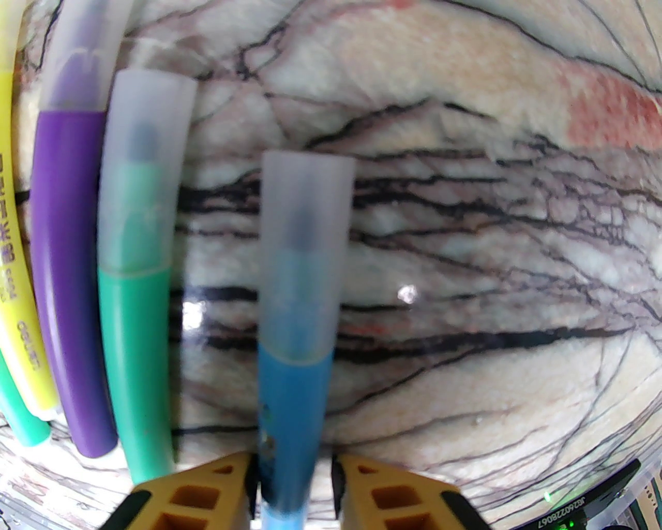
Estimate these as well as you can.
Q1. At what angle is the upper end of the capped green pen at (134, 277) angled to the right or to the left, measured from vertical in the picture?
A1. 0°

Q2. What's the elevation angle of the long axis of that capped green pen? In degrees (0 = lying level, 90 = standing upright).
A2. 2°

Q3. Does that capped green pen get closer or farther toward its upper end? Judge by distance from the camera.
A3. closer

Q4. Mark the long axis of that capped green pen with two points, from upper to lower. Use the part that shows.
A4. (155, 70) and (157, 483)

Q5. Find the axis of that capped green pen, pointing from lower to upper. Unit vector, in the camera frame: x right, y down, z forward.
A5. (0.19, -0.94, -0.29)

